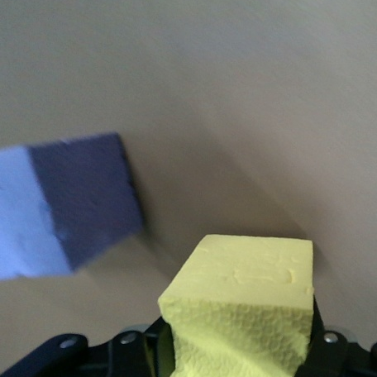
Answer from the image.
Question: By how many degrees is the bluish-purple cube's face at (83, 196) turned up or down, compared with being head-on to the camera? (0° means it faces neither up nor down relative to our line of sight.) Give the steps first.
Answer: Normal (right, down, forward): x=0.88, y=-0.13, z=-0.47
Result: Up by 10°

